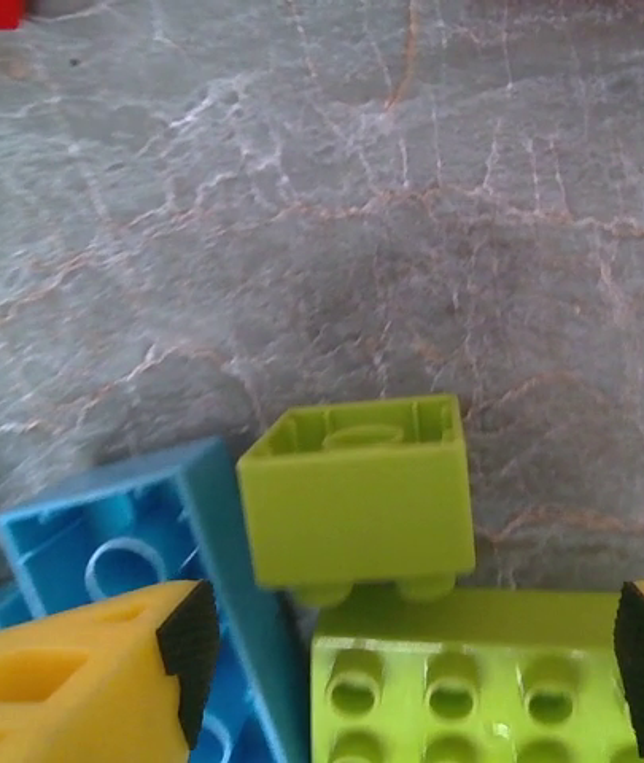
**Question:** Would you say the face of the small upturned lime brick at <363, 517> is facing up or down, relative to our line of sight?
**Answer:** down

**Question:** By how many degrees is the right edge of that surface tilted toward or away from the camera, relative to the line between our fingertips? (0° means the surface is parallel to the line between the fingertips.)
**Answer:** toward the camera by 2°

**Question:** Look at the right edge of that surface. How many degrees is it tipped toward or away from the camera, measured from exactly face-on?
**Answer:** toward the camera by 7°

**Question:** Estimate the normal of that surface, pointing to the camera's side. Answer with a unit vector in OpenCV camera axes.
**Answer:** x=-0.18, y=0.18, z=-0.97

